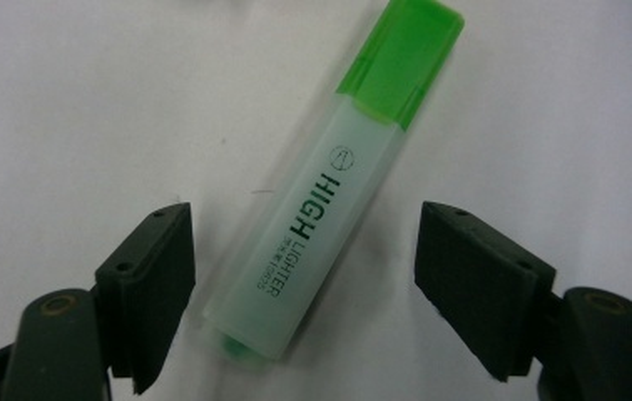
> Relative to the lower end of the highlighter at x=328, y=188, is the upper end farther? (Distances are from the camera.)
Yes
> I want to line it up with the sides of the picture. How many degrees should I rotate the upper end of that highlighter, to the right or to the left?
Turn it left by 31°
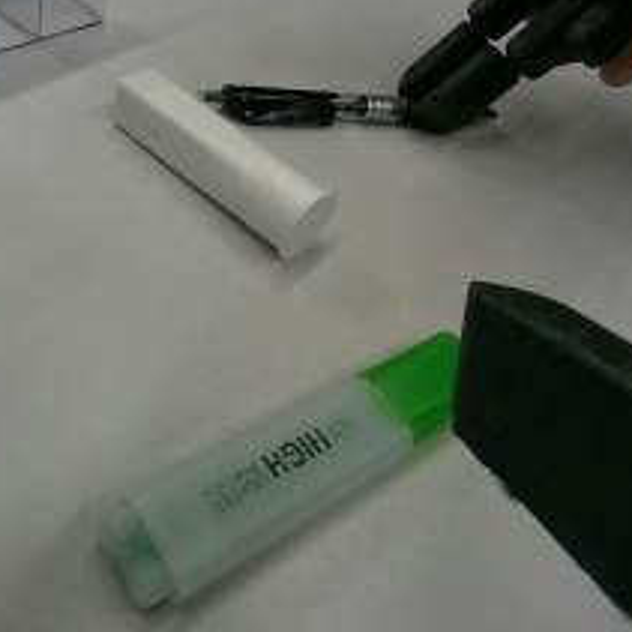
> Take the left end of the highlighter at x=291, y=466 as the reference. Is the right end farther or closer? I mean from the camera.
Farther
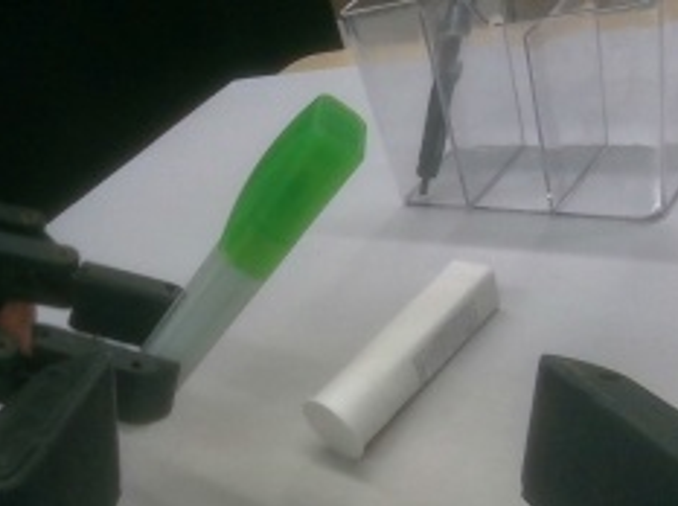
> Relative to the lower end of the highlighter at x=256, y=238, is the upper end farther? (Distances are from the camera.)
No
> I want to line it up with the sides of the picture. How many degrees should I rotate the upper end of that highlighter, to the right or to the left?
Turn it left by 36°
